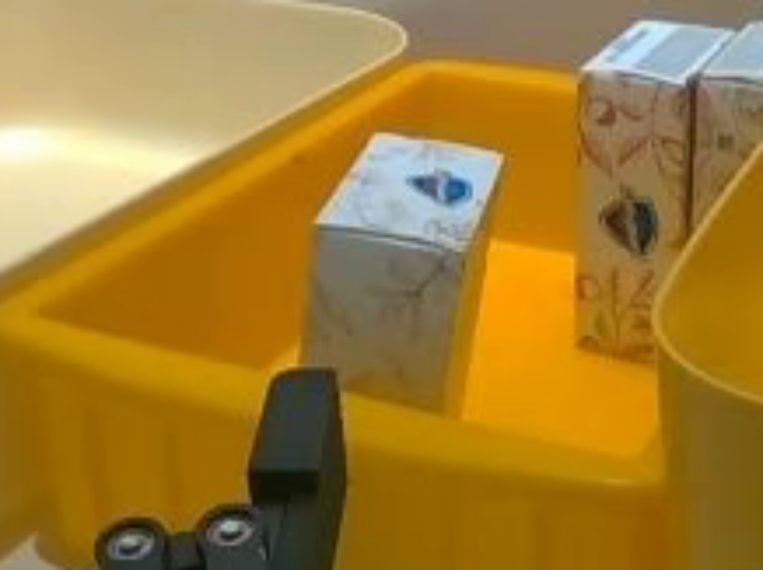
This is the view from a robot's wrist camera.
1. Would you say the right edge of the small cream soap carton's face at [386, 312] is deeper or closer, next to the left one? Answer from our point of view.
closer
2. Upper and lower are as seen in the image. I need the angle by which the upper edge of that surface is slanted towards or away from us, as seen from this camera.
28 deg towards us
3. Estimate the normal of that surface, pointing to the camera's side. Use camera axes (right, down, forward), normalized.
[-0.20, 0.44, -0.88]
